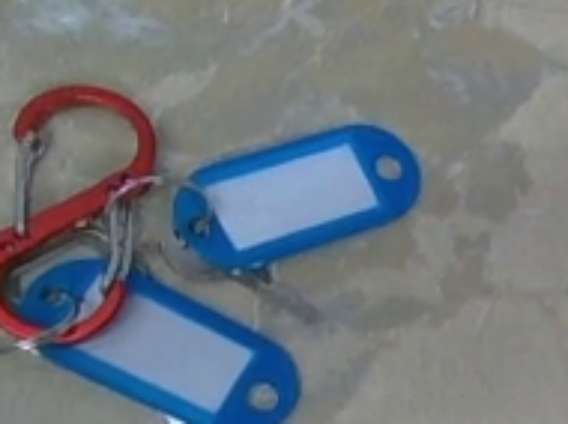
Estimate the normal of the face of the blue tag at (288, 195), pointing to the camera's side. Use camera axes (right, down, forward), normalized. x=0.14, y=-0.21, z=-0.97
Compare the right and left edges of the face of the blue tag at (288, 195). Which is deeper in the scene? Right.
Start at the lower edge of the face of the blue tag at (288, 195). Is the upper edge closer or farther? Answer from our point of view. Farther.
